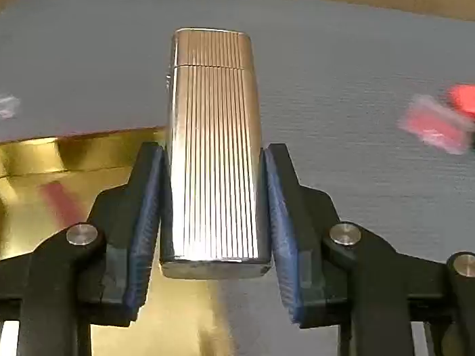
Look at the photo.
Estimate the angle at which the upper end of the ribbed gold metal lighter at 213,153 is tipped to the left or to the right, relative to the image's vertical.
2° left
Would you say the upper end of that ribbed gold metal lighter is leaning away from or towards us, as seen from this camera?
Away
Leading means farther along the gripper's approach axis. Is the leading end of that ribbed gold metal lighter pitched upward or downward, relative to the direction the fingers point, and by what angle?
38° up
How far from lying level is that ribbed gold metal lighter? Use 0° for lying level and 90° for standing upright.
16°
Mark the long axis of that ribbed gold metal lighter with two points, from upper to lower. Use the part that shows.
209,27 and 218,278
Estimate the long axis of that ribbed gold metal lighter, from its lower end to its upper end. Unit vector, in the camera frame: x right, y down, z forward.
x=-0.06, y=-0.95, z=0.32
